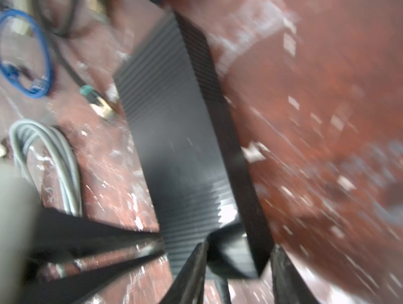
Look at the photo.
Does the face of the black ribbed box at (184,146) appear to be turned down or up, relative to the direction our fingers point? Up.
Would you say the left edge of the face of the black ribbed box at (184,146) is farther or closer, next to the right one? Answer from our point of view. Farther.
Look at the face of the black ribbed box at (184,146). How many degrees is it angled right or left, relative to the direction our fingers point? Left by 29°.
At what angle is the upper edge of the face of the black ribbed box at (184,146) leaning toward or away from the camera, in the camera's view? Toward by 6°.
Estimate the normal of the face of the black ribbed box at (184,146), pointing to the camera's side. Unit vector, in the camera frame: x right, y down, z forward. x=-0.62, y=0.10, z=-0.78
